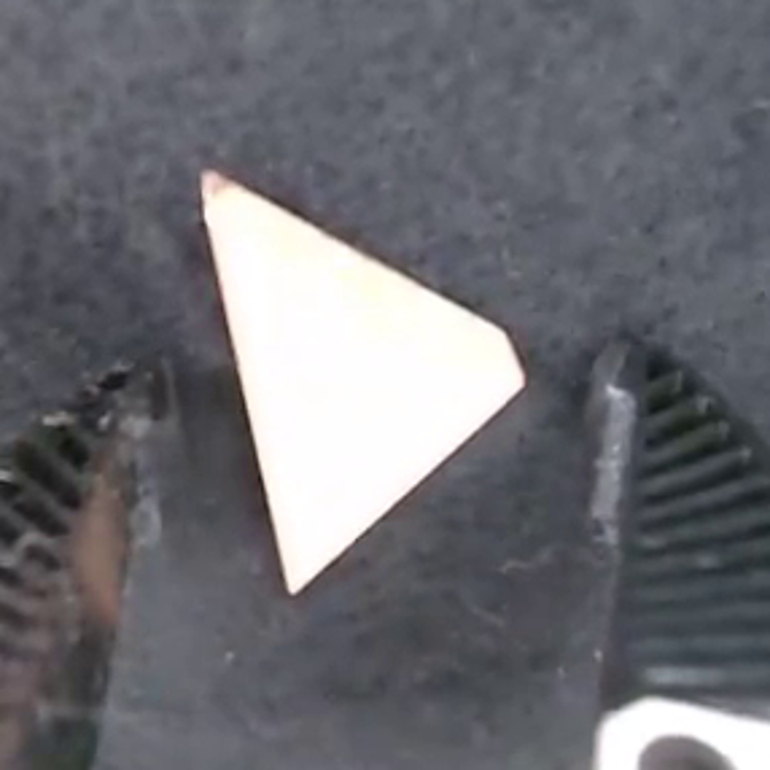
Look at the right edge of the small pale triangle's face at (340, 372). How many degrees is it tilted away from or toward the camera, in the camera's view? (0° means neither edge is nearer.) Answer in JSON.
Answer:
{"direction": "away", "degrees": 3}
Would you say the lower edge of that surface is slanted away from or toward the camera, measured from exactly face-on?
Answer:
Away.
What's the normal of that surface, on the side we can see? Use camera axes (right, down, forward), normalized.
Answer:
x=0.07, y=0.59, z=-0.80
